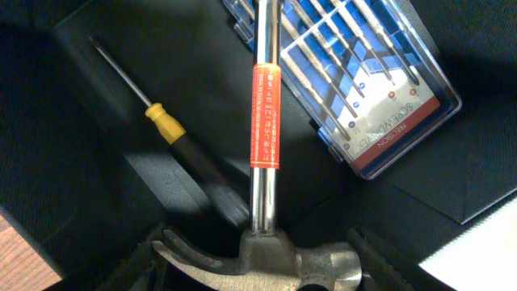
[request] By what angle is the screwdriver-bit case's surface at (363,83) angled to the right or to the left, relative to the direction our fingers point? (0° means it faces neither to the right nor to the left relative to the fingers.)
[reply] to the right by 4°
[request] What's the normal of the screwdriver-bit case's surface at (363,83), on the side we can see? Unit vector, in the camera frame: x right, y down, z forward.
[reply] x=0.06, y=0.10, z=-0.99
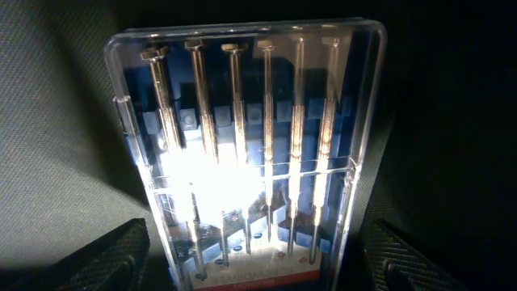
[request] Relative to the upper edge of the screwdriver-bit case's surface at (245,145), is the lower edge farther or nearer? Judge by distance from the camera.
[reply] farther
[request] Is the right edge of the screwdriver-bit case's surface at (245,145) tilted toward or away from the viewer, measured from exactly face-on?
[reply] away from the viewer
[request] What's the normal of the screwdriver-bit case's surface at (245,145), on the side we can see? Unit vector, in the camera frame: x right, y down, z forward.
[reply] x=0.20, y=0.51, z=-0.83
